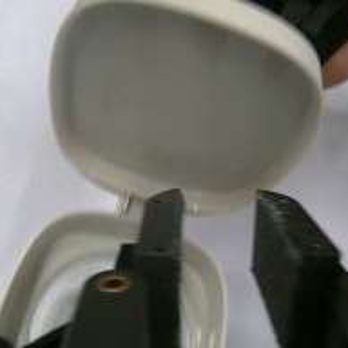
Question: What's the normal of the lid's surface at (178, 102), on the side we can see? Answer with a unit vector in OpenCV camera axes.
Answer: [-0.20, 0.75, -0.63]

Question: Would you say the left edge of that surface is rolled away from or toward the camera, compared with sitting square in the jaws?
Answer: Away from the camera.

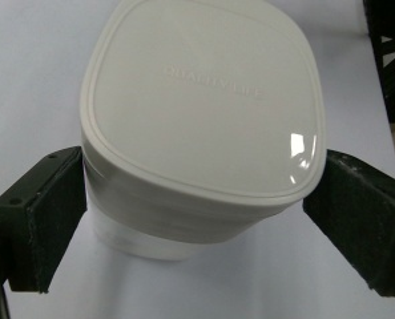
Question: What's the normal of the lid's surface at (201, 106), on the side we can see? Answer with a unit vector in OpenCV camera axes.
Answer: [0.24, -0.38, -0.90]

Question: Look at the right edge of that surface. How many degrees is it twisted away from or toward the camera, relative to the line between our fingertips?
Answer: 8 degrees away from the camera.

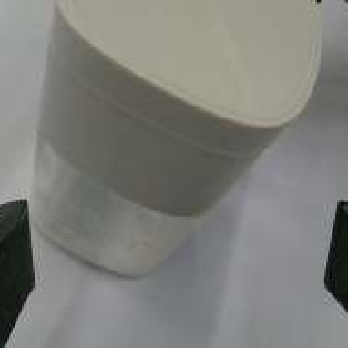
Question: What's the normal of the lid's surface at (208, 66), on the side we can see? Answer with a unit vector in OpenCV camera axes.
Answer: [0.35, -0.51, -0.78]

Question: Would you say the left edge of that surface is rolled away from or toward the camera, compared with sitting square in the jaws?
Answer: Toward the camera.

